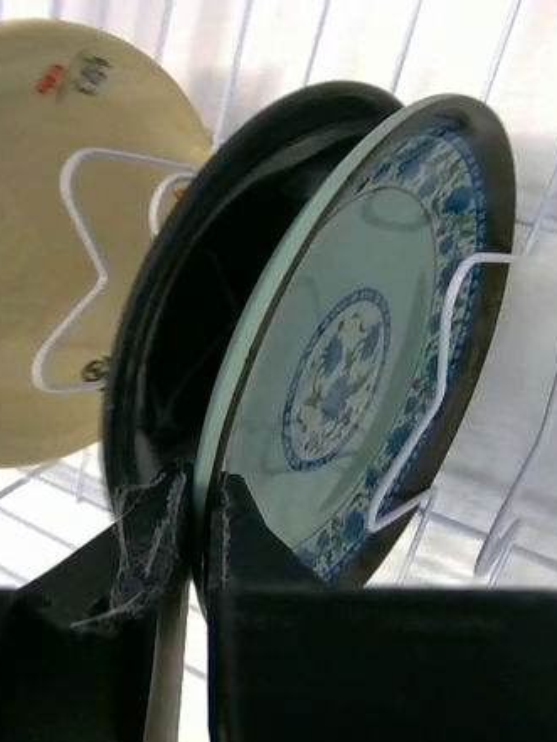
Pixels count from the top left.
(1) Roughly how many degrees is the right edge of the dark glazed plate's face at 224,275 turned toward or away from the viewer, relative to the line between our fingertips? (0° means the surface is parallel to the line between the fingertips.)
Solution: Away from the viewer by 40 deg.
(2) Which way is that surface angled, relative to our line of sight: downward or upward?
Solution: Downward.
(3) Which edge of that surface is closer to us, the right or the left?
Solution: The left edge.
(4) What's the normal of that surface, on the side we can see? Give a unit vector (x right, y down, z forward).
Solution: [0.68, 0.29, -0.67]
